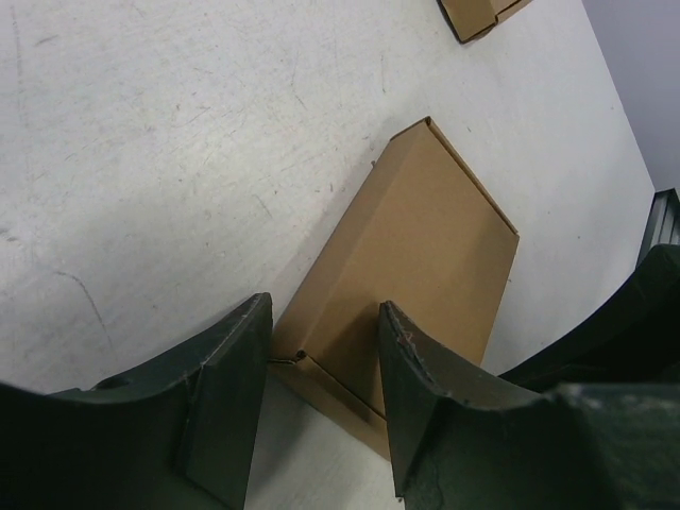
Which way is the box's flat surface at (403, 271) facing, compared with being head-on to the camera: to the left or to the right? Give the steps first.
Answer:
Normal (right, down, forward): (0.60, -0.16, -0.78)
Result: Right.
